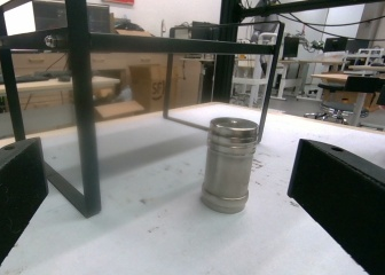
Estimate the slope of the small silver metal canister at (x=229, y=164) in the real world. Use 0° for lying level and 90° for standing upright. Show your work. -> Ends: lower (x=221, y=212); upper (x=237, y=118)
Axis, upper to lower (right, down, forward): (-0.09, 0.94, 0.33)
Up: (0.08, -0.94, -0.32)
Result: 89 deg.
